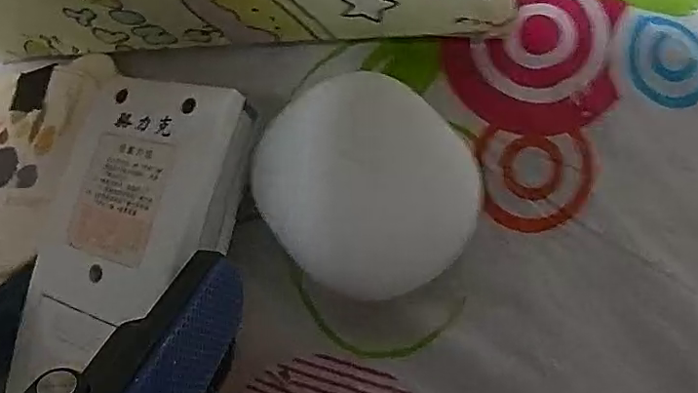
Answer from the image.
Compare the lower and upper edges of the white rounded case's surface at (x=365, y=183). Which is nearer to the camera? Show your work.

Normal (right, down, forward): [-0.27, -0.24, -0.93]
Result: lower

